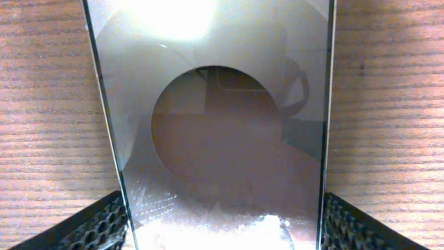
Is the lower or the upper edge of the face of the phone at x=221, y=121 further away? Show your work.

Normal (right, down, forward): (-0.01, 0.24, -0.97)
Result: lower

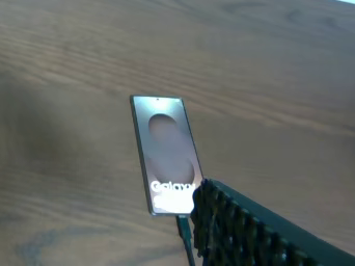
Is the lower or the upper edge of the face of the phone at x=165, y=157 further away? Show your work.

Normal (right, down, forward): (0.47, -0.43, -0.77)
Result: upper

